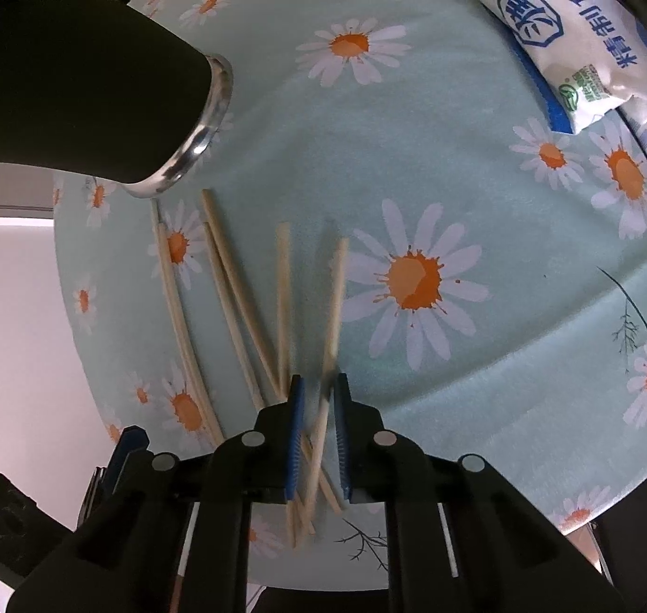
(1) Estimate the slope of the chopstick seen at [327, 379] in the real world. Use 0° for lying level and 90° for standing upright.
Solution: 0°
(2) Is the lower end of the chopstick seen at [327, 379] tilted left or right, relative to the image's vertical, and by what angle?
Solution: 7° left
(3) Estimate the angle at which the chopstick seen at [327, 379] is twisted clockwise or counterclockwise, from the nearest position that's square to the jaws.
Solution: 6° clockwise
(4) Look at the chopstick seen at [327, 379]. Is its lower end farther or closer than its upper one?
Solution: Farther
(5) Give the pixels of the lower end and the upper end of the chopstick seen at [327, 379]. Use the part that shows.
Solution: [308, 520] and [343, 237]
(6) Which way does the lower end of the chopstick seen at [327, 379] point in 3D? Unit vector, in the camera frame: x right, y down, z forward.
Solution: (-0.10, 0.99, 0.13)
